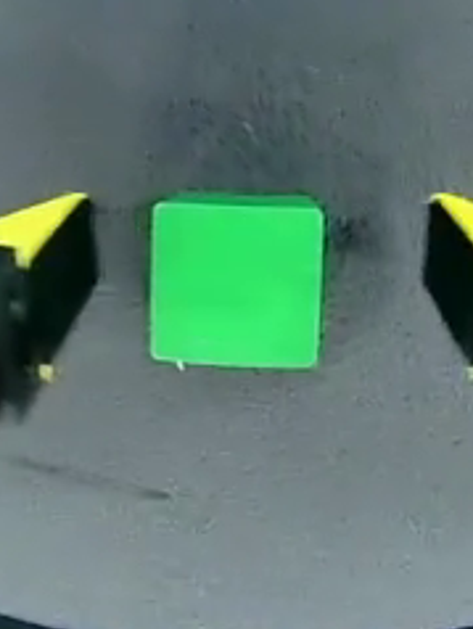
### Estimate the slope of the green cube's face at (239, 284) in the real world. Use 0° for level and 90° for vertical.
2°

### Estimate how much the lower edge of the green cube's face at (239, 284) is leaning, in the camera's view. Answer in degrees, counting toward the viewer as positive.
-12

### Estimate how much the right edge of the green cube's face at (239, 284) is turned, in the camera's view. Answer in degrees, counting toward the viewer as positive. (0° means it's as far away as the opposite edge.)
3

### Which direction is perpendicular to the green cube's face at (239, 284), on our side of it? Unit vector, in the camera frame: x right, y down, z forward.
x=-0.06, y=0.26, z=-0.96

